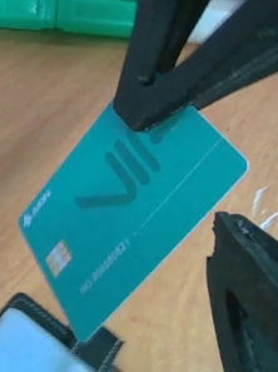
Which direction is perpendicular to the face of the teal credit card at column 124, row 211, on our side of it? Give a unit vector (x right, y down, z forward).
[-0.57, -0.05, -0.82]

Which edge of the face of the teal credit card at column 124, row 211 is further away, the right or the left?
left

